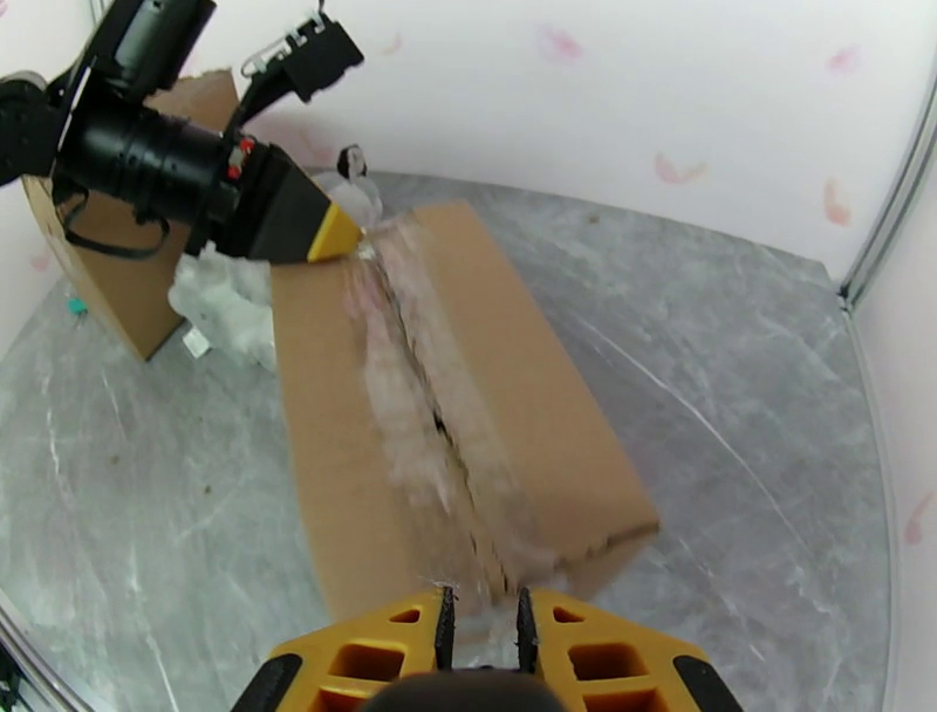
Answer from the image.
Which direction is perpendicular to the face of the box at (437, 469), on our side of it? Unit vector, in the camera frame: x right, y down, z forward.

x=-0.03, y=-0.48, z=-0.88

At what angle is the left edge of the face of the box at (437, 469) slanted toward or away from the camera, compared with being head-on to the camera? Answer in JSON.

{"direction": "away", "degrees": 5}

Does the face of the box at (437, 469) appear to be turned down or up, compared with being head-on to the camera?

up

